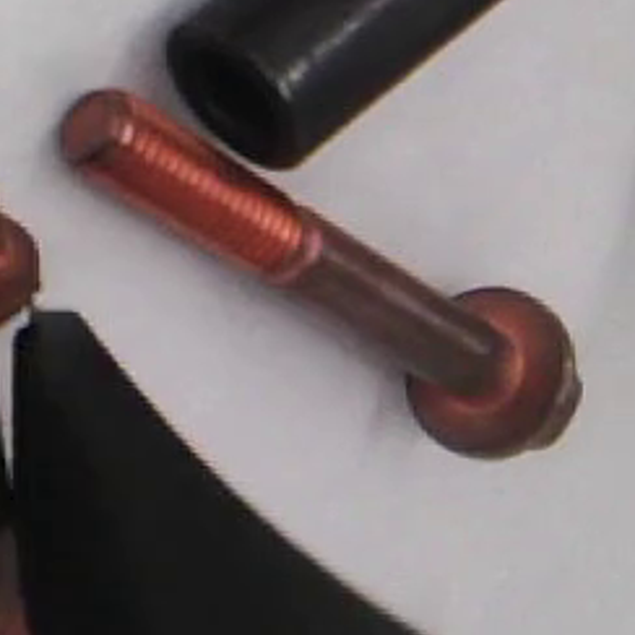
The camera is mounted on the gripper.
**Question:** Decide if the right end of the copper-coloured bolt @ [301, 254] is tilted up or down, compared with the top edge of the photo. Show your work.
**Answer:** Ends: right [569, 422]; left [71, 109]
Result: down

